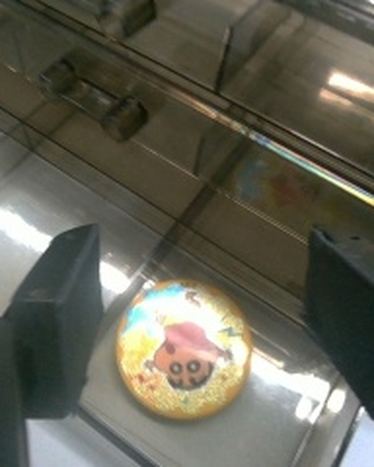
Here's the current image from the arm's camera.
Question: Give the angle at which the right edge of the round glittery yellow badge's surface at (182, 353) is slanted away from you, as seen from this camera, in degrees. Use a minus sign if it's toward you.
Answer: 6

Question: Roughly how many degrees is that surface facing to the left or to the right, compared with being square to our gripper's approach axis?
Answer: To the right by 4 deg

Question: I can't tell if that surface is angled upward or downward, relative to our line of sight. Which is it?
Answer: Upward

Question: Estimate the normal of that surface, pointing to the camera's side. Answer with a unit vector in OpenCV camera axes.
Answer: (0.10, -0.46, -0.88)

